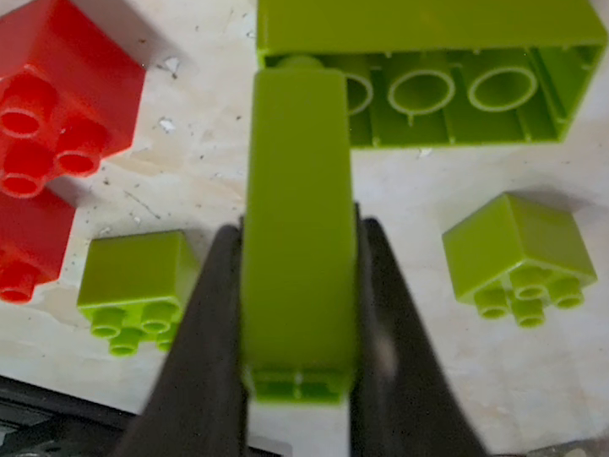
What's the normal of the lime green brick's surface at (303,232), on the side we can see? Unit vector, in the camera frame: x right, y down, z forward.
[0.05, -0.33, -0.94]

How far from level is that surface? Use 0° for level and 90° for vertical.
84°

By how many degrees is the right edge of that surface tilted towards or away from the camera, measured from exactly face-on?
away by 3°

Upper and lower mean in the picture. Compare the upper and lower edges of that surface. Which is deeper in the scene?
upper

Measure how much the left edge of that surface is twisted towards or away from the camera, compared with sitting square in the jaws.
towards by 2°

